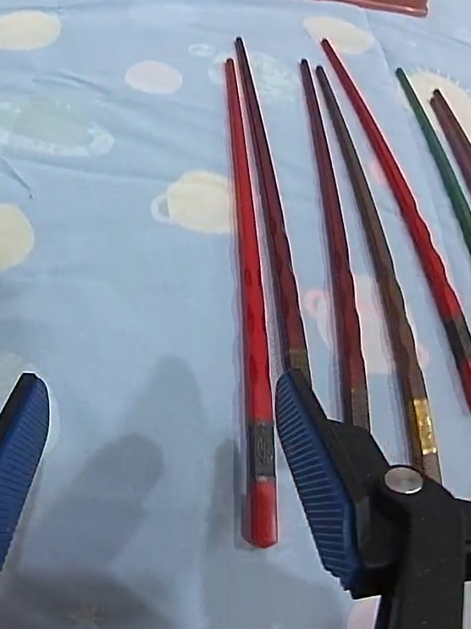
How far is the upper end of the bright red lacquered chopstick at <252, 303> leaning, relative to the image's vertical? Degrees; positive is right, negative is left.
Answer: -4
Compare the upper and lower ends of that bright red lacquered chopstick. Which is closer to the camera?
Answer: the lower end
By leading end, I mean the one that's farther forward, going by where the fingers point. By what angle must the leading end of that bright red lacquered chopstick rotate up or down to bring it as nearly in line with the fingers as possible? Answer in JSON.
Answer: {"turn": "down", "degrees": 37}
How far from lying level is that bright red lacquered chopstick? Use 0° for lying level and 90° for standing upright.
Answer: 0°
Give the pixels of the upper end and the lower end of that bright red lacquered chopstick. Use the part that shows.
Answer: <228, 59> and <263, 547>
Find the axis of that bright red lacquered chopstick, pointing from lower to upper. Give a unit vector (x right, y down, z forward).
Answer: (-0.05, -0.87, 0.49)
